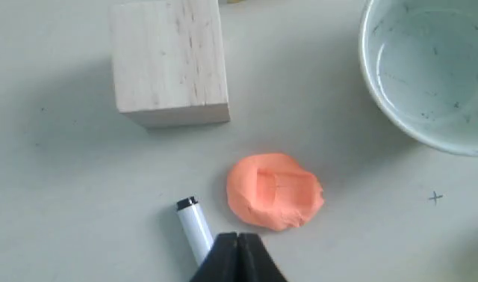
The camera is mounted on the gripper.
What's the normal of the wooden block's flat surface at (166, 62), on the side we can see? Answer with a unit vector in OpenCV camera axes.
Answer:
[0.00, -0.10, -0.99]
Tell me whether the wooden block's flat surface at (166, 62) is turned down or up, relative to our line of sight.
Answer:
Up.
